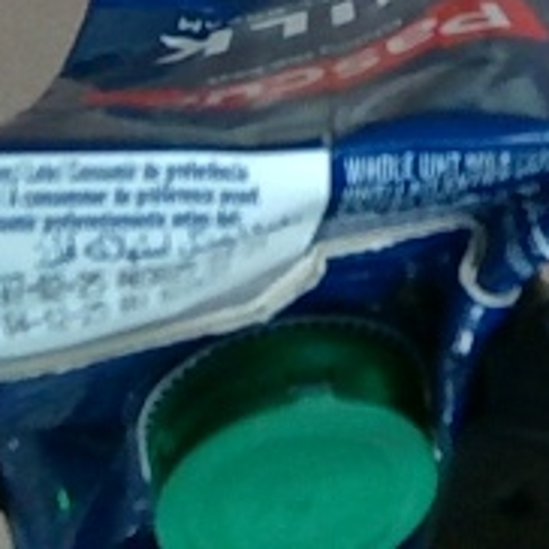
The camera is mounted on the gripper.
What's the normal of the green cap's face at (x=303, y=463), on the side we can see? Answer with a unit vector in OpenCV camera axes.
[0.11, 0.67, -0.73]
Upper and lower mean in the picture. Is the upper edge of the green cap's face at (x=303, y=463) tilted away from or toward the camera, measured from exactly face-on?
toward
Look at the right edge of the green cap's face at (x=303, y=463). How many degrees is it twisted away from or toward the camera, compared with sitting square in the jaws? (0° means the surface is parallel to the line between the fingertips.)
away by 10 degrees
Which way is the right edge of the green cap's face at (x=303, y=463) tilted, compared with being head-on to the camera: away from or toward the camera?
away
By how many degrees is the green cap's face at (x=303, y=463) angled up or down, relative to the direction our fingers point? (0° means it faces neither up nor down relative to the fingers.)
down by 18 degrees
